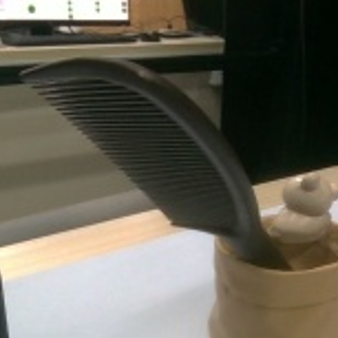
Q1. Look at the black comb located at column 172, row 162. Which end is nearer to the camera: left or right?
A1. The left end.

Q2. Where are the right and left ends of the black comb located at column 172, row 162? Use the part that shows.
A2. column 285, row 271 and column 48, row 42

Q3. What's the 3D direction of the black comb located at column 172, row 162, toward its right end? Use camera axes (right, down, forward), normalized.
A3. (0.58, 0.54, 0.62)

